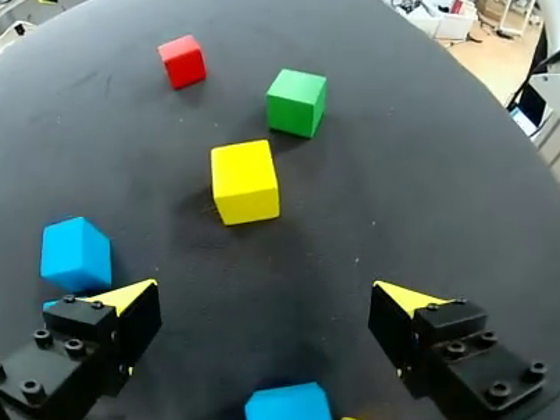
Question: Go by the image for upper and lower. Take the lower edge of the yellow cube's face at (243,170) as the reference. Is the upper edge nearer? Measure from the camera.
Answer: No

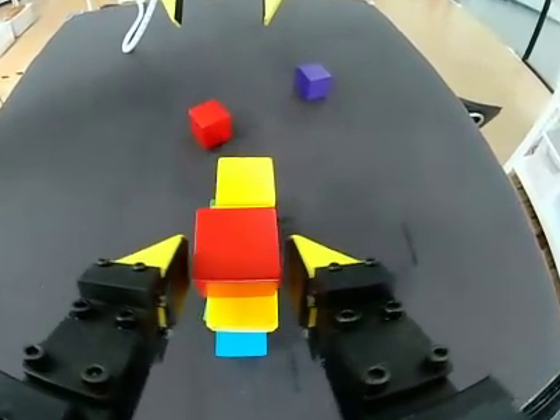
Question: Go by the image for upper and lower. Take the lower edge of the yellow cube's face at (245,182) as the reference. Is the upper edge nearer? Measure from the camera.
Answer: No

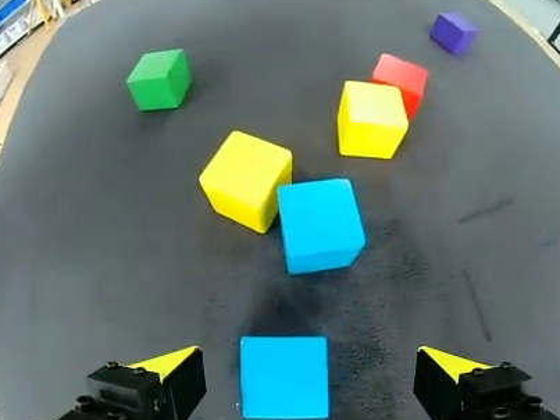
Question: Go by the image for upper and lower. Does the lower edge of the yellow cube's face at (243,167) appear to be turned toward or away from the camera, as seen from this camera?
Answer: Toward the camera

